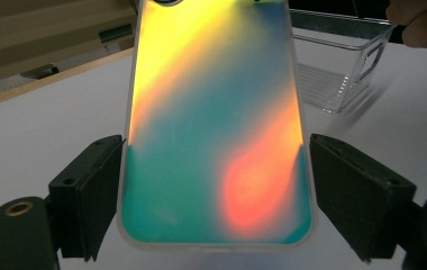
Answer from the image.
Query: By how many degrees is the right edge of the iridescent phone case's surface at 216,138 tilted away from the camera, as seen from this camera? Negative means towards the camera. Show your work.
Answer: Normal (right, down, forward): x=0.06, y=-0.28, z=-0.96
Result: 4
